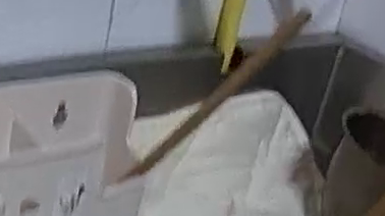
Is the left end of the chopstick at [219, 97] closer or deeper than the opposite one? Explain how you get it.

Ends: left [126, 183]; right [309, 11]
Axis, right to left (right, down, forward): [-0.66, 0.62, 0.41]
Result: deeper

